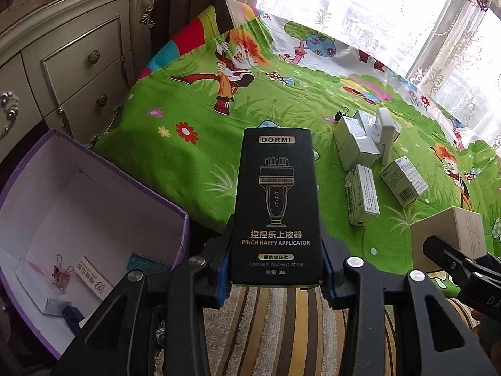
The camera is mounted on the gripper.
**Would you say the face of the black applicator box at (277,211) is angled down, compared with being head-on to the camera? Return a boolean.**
false

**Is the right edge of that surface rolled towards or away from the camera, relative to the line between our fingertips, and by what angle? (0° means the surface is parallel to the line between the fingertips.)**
1° away from the camera

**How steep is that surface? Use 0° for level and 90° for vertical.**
15°

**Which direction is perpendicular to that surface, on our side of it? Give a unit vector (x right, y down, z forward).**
x=-0.07, y=-0.43, z=-0.90

